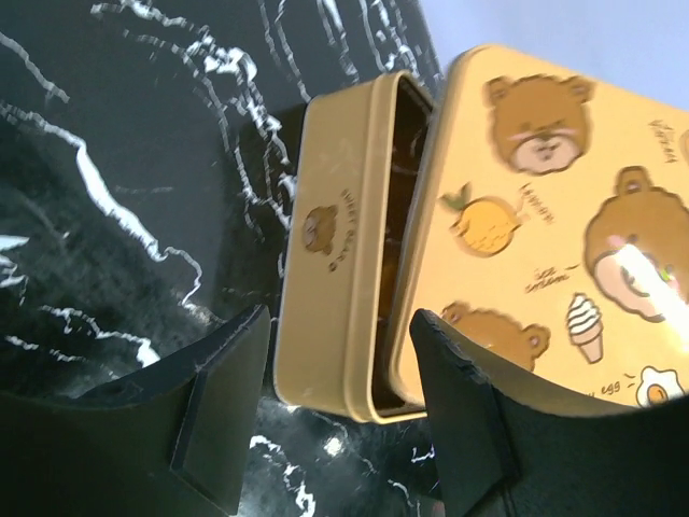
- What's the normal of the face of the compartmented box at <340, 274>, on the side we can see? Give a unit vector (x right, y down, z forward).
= [-0.55, -0.15, -0.82]
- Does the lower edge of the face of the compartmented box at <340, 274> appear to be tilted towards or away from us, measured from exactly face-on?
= Towards
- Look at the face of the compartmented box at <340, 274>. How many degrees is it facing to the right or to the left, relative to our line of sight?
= 34° left
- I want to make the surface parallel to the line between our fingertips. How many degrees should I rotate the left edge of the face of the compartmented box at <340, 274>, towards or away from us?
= Turn it 34° towards us
